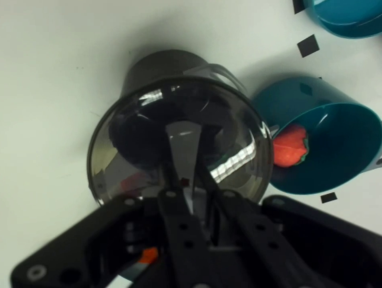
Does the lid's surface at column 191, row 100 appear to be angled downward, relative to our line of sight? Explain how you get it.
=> Normal (right, down, forward): [0.16, 0.32, -0.93]
Result: Yes.
